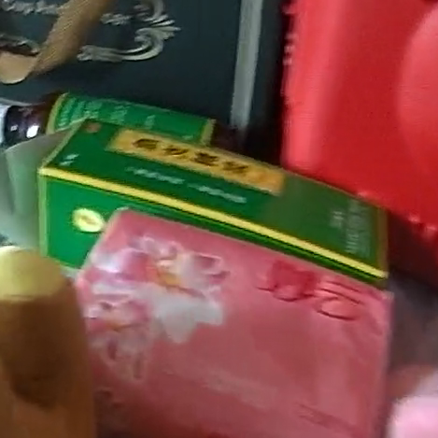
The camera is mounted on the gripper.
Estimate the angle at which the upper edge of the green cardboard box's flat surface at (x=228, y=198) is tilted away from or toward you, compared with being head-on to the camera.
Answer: 54 degrees away
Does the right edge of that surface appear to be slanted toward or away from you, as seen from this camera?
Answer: away
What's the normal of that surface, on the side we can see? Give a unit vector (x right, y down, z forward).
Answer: [0.16, -0.77, -0.61]
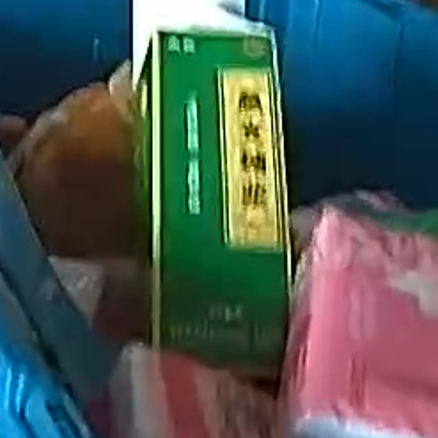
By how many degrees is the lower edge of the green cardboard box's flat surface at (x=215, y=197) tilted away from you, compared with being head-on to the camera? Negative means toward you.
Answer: -30
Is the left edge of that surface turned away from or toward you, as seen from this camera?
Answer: toward
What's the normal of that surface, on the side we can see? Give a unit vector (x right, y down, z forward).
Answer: [0.13, -0.47, -0.87]
